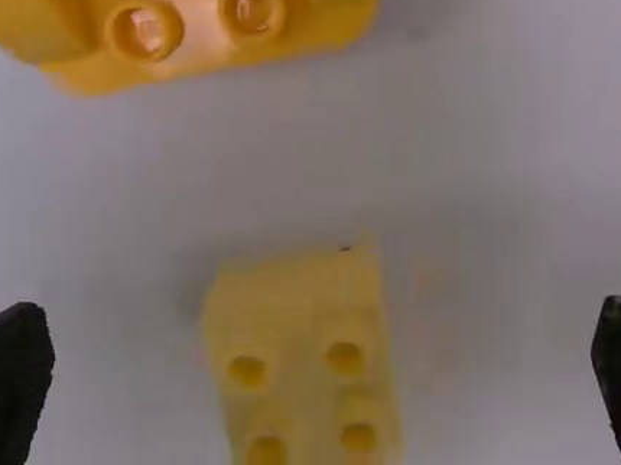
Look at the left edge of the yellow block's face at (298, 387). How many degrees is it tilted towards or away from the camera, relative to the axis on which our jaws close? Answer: 4° towards
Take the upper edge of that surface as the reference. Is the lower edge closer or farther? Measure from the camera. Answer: Farther
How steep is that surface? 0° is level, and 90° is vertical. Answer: 7°
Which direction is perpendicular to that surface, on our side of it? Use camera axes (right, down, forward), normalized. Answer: x=0.04, y=0.35, z=-0.94
